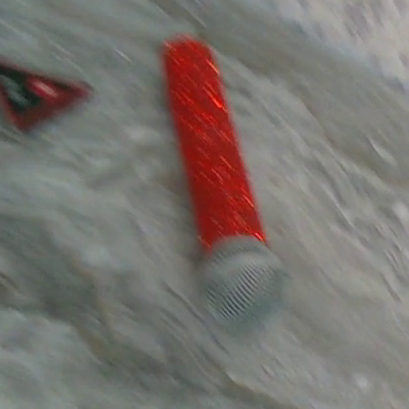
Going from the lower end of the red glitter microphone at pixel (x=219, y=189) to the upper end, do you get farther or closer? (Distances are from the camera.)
Farther.

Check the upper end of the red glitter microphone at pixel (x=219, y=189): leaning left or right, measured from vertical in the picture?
Left.

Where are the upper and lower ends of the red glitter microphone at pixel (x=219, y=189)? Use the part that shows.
(x=184, y=36) and (x=250, y=322)

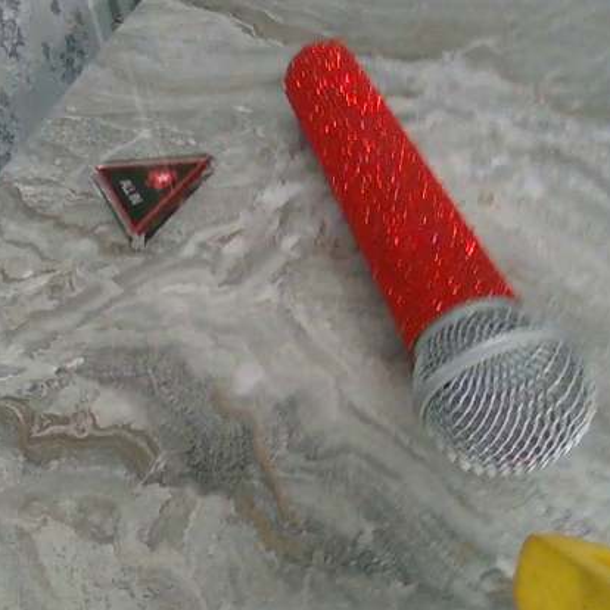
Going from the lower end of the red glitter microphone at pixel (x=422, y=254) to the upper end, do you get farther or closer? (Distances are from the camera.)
Farther.

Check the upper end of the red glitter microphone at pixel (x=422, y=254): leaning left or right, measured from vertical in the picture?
Left.

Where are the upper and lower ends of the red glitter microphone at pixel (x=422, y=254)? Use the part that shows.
(x=306, y=46) and (x=538, y=466)

